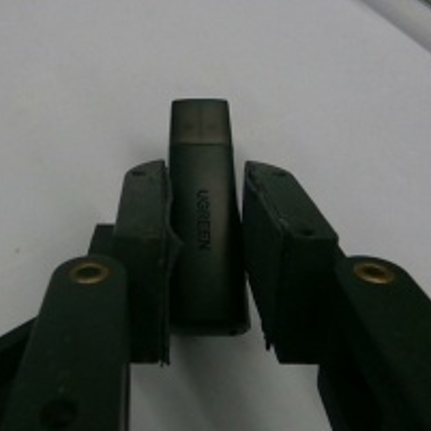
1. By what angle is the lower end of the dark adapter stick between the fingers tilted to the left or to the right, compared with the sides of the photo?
to the right by 3 deg
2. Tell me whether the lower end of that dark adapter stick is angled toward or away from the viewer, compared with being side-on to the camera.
toward the viewer
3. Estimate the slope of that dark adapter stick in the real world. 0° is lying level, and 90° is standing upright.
6 deg
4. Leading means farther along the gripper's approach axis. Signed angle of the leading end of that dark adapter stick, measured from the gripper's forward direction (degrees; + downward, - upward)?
-44
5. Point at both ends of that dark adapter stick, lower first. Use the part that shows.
(212, 334) and (199, 100)
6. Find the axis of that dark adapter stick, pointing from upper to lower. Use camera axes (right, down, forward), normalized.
[0.06, 0.92, -0.38]
